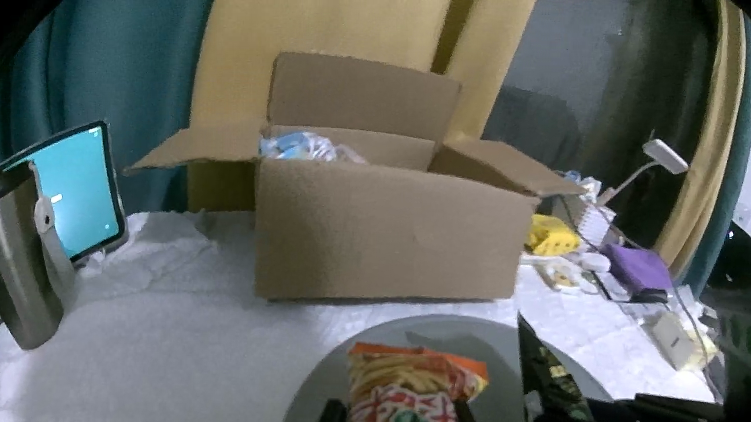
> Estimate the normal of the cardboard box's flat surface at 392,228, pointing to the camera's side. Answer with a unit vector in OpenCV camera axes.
x=0.31, y=0.22, z=-0.92
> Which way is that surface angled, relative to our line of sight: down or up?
down
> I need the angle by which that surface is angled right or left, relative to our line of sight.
right by 22 degrees
